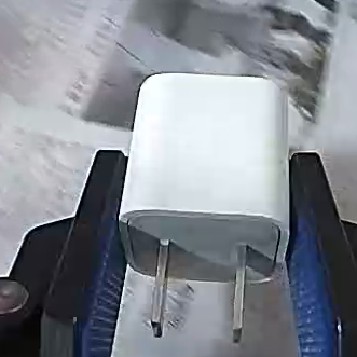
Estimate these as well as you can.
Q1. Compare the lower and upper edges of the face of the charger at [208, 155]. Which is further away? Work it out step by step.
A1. Normal (right, down, forward): [-0.07, -0.51, -0.86]
Result: Upper

